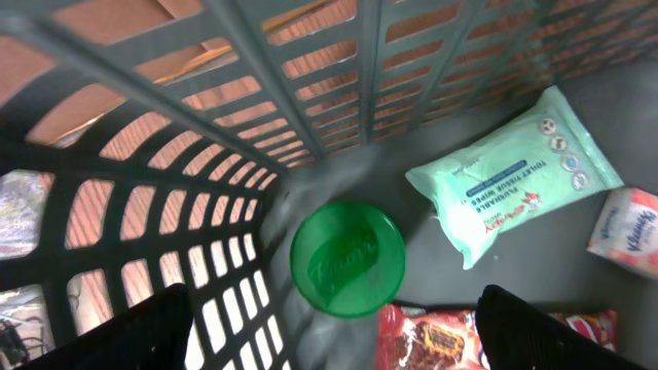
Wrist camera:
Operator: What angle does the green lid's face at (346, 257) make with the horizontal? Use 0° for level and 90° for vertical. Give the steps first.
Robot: Normal (right, down, forward): (-0.09, -0.17, -0.98)
Up: (-0.07, -0.03, -1.00)
Result: 8 deg
